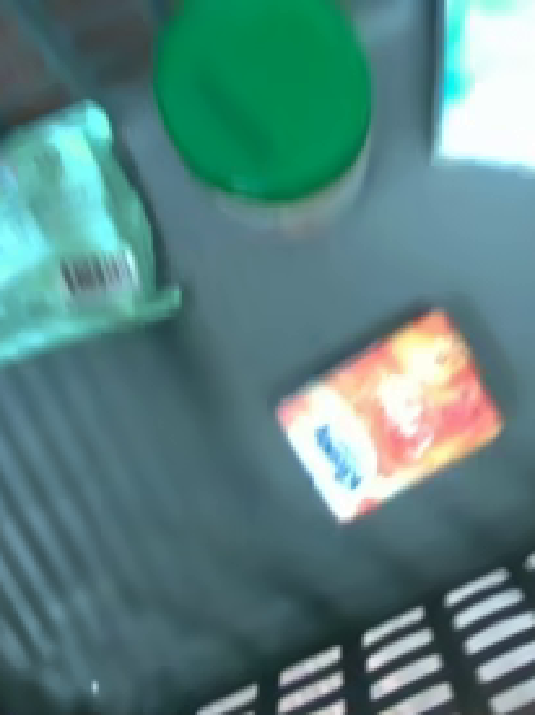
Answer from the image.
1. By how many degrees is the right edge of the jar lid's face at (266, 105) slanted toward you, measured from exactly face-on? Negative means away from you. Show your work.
Normal (right, down, forward): [-0.13, 0.13, -0.98]
Result: 7
